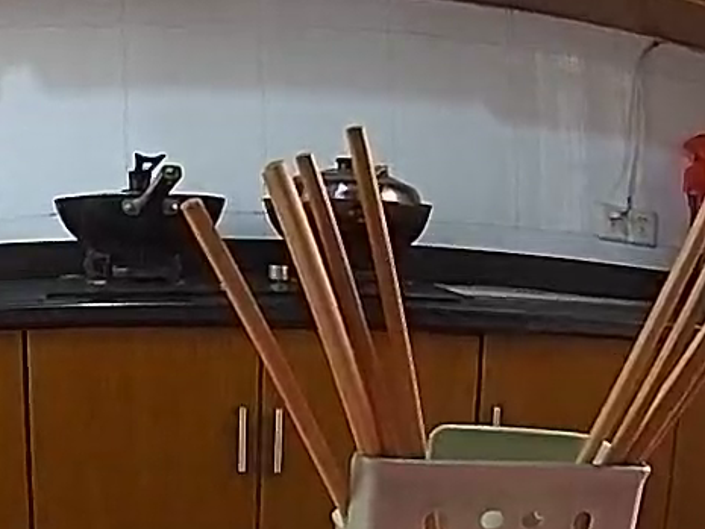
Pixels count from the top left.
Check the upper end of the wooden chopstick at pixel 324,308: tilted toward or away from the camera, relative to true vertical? toward
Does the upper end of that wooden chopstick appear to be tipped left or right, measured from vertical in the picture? left
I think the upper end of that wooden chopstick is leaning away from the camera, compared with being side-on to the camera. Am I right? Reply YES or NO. NO
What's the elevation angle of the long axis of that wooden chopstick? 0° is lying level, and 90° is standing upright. 64 degrees
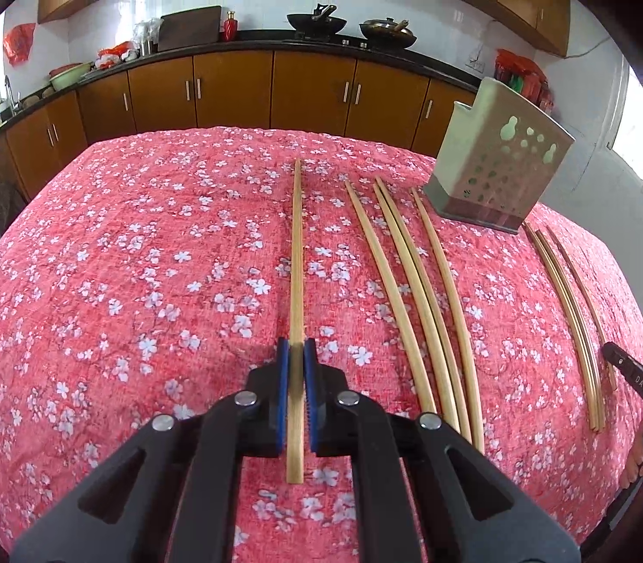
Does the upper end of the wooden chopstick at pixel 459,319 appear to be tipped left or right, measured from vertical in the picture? left
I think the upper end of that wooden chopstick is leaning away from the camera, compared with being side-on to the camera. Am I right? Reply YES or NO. YES
